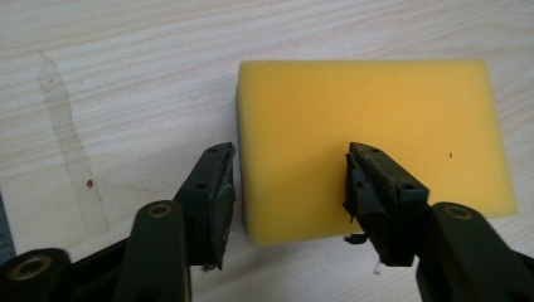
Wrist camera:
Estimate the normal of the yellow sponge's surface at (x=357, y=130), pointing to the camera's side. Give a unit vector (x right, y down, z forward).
x=0.10, y=-0.16, z=-0.98
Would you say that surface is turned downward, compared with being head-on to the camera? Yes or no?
no
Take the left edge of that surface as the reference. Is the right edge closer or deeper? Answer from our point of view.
deeper
